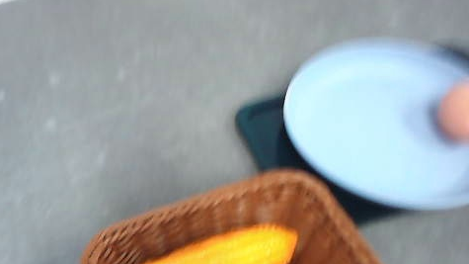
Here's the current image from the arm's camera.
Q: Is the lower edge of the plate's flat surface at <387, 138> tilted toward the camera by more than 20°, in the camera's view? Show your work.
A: Normal (right, down, forward): (0.04, -0.66, -0.75)
Result: Yep
